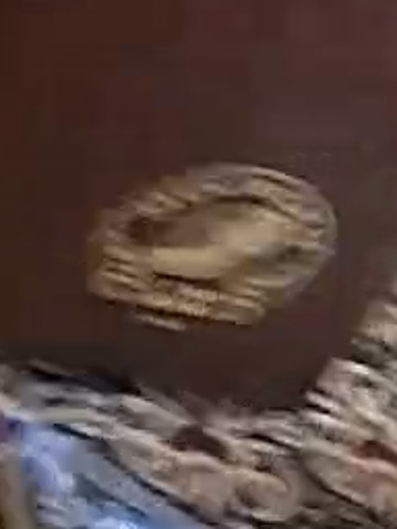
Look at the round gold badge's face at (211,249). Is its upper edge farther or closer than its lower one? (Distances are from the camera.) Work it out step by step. Normal (right, down, forward): x=0.20, y=0.68, z=-0.70
Result: Closer.
